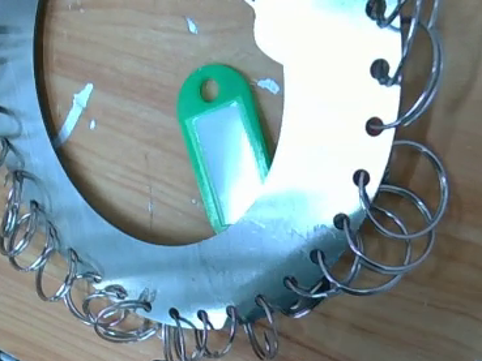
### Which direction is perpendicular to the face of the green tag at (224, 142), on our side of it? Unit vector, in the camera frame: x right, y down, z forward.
[-0.45, 0.12, -0.89]

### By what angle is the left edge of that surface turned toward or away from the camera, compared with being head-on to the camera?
away by 28 degrees

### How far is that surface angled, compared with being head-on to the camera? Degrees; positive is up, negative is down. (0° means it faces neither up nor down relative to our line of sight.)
-4

